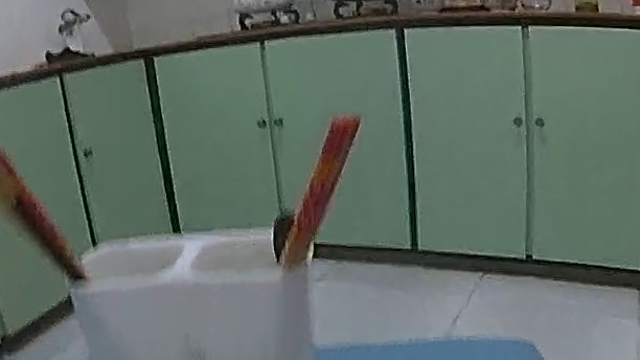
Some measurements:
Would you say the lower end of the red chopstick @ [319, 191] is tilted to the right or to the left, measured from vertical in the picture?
Left
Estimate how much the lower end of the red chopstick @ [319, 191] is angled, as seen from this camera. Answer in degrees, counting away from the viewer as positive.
34
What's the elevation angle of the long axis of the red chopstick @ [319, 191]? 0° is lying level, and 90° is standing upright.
59°
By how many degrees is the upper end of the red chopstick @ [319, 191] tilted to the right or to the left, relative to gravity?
Right by 24°
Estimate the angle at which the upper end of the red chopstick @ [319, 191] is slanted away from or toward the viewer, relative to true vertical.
Toward by 22°
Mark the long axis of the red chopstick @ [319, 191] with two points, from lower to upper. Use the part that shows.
[288, 269] and [350, 113]
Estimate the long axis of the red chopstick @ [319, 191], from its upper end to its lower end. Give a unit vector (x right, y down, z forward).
[-0.31, 0.79, 0.53]
